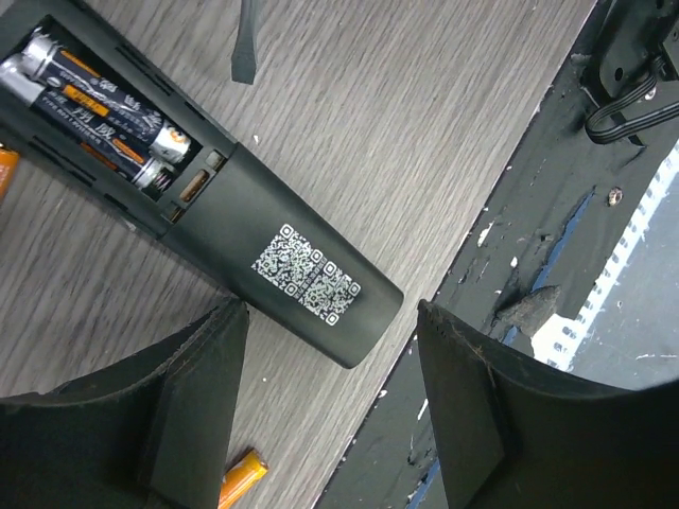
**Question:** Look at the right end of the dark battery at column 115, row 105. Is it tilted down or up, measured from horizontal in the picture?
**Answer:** down

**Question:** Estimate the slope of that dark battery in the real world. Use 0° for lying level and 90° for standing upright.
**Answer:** 5°

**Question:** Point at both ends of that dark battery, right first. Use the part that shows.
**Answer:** column 186, row 152 and column 25, row 46

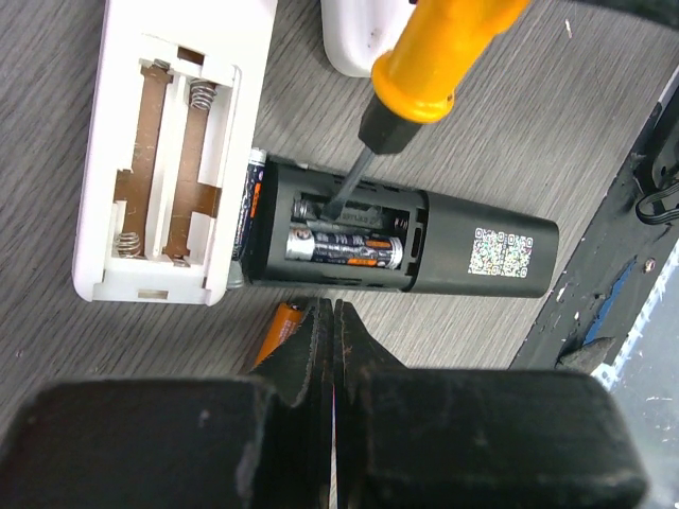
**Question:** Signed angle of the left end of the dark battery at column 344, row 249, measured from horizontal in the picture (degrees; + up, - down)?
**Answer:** 5

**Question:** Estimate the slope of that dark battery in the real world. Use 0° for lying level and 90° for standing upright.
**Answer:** 1°

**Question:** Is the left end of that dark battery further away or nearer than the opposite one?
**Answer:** nearer

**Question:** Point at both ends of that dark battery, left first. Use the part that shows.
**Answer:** column 286, row 244 and column 402, row 255

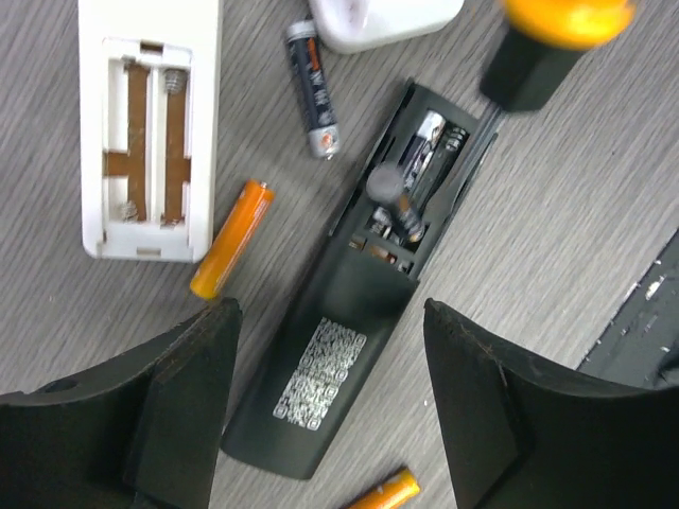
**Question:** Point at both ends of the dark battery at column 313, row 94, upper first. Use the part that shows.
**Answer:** column 295, row 22 and column 330, row 158

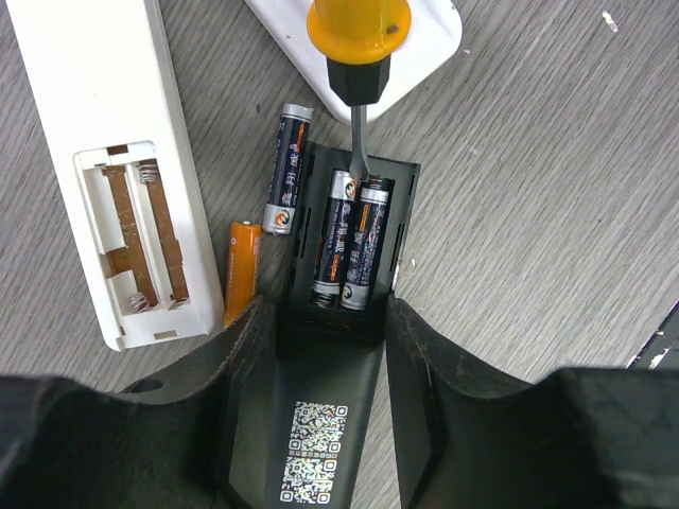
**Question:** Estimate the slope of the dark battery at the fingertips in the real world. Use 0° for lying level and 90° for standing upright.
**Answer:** 0°

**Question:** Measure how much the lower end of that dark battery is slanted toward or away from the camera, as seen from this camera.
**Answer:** away by 7°

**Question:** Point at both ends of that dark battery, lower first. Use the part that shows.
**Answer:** column 322, row 306 and column 347, row 171

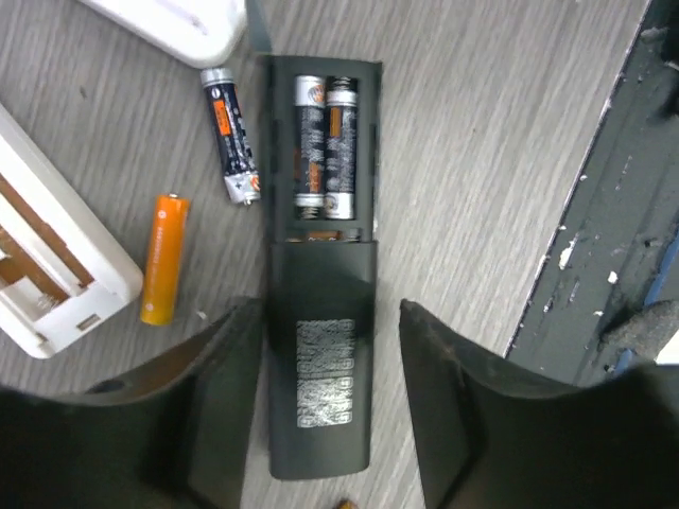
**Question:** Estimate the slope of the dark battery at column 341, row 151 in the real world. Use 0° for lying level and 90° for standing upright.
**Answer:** 2°

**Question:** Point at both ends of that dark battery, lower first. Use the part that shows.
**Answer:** column 339, row 219 and column 343, row 77

